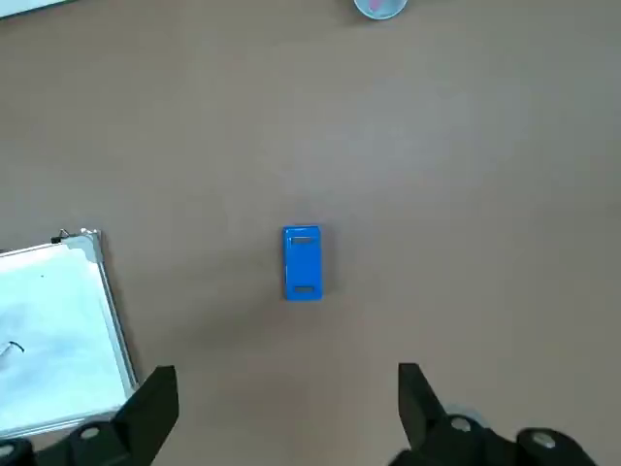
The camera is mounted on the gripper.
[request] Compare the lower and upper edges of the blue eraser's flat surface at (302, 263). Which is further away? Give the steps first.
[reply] Normal (right, down, forward): [0.04, 0.11, -0.99]
Result: Lower.
